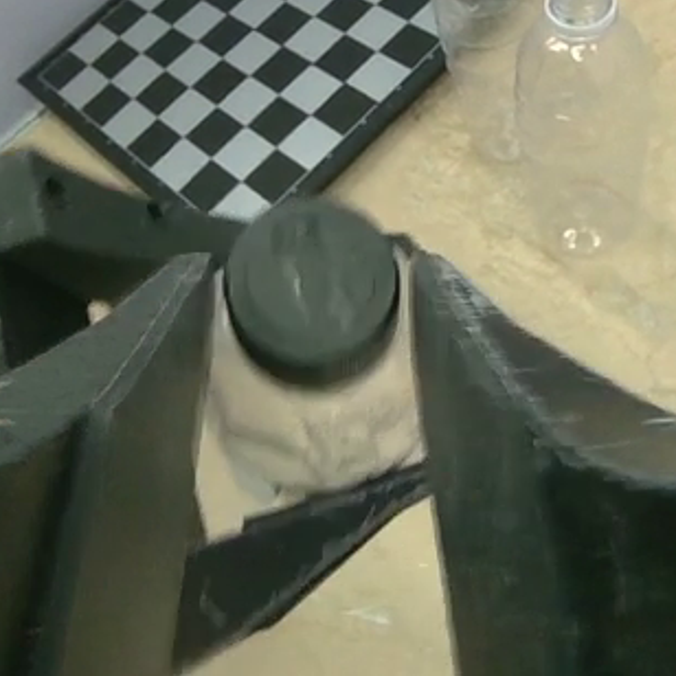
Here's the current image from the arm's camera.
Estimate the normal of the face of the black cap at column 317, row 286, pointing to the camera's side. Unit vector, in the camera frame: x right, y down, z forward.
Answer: [-0.13, -0.21, -0.97]
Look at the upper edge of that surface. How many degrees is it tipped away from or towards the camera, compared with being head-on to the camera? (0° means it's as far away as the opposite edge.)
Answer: Away by 16°
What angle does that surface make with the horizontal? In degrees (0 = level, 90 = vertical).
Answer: 14°
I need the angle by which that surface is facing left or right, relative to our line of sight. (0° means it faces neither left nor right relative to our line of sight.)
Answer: Left by 9°
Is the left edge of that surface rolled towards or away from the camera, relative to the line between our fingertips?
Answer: Away
